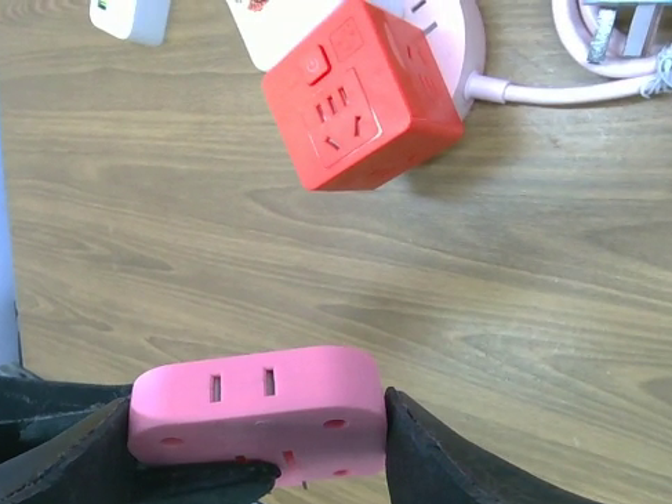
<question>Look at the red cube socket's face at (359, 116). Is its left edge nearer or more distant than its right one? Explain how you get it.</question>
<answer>Normal (right, down, forward): [-0.54, 0.12, -0.83]
Result: more distant</answer>
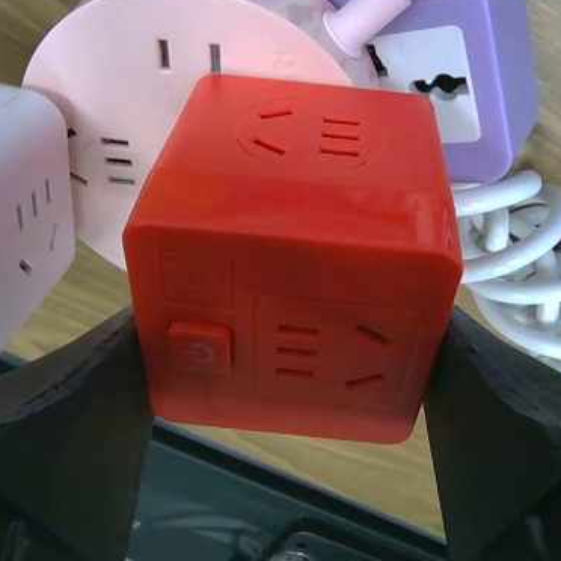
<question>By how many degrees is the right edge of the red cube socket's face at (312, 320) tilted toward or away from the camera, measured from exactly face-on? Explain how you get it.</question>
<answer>Normal (right, down, forward): [-0.08, 0.68, -0.73]
Result: 3 degrees toward</answer>
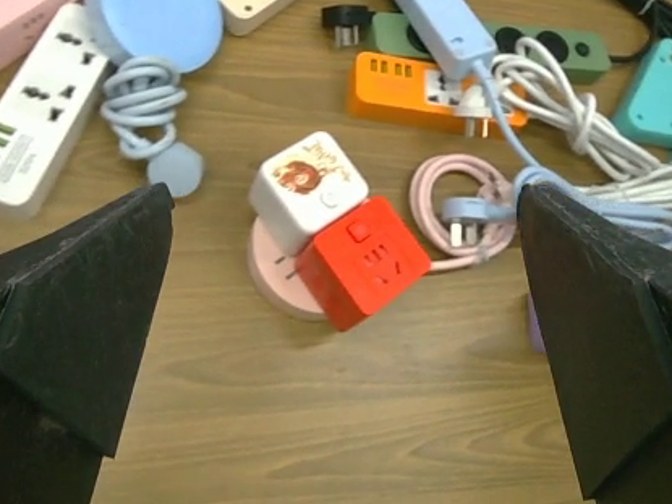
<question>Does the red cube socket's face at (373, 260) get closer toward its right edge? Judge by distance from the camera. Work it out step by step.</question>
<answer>Normal (right, down, forward): [0.27, -0.27, -0.92]
Result: no</answer>
